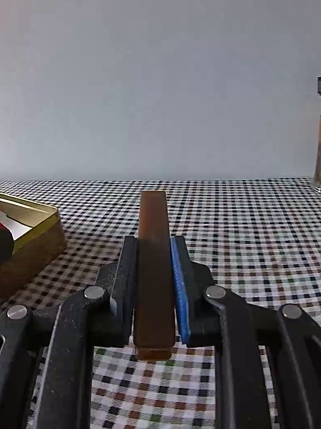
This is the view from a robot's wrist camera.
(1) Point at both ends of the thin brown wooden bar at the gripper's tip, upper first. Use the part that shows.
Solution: 153,190 and 154,360
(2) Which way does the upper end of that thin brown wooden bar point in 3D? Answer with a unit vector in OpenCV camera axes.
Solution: (-0.03, -0.69, 0.72)
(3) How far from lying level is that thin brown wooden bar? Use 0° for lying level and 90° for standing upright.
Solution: 16°
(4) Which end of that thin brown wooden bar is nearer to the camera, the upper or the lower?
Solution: lower
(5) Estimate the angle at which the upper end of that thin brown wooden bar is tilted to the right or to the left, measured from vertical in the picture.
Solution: left by 1°
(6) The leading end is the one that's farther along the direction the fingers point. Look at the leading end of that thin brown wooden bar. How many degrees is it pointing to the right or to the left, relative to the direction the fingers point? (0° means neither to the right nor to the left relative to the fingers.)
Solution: 0°
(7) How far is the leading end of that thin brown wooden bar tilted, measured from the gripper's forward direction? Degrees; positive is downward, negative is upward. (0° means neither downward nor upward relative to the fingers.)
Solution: -21
